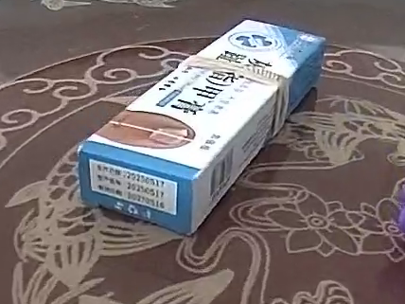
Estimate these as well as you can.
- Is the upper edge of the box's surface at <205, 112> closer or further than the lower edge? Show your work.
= Normal (right, down, forward): (0.04, -0.85, -0.53)
Result: Further.
